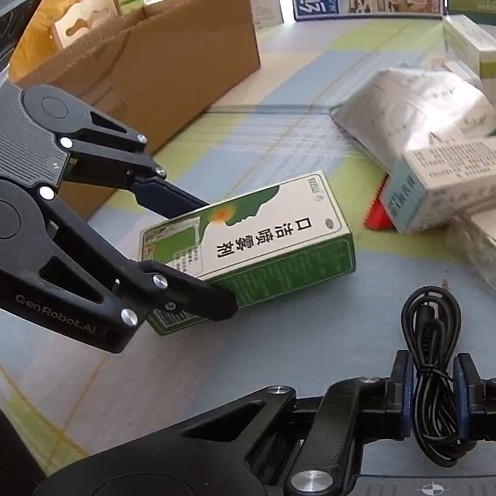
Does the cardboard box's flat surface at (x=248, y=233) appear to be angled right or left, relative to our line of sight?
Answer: left
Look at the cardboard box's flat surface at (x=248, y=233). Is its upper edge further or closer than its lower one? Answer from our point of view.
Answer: further
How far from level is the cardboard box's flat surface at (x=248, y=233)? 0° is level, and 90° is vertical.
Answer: 5°
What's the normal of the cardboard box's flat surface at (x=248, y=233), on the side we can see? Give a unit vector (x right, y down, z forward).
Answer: x=-0.28, y=-0.66, z=-0.70
